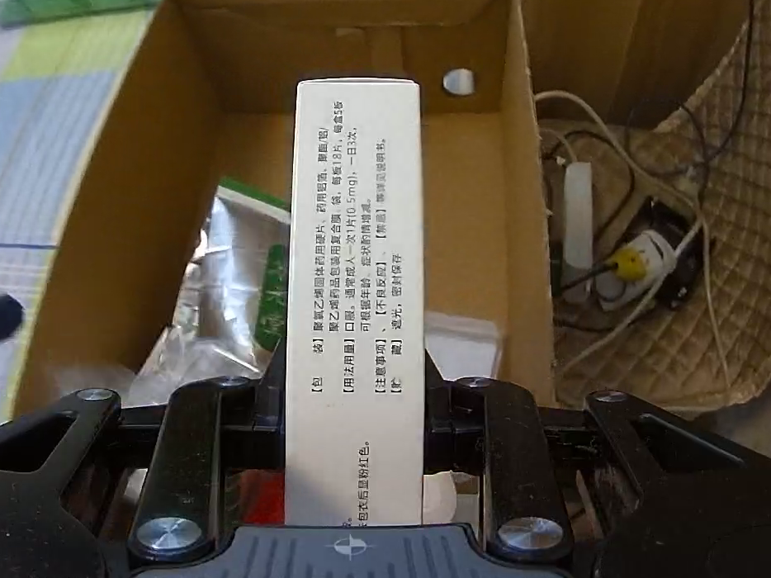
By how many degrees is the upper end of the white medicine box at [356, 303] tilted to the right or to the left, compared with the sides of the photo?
0 degrees
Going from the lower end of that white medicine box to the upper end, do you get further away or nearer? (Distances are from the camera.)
Further away
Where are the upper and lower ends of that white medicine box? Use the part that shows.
[356, 77] and [356, 527]
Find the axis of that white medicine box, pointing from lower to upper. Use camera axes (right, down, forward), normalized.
(-0.01, -0.98, 0.20)
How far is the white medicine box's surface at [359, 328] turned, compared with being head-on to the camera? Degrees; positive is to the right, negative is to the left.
1
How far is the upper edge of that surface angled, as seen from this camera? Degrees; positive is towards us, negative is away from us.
-8
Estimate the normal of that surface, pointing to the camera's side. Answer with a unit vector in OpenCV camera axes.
(0.05, -0.19, -0.98)
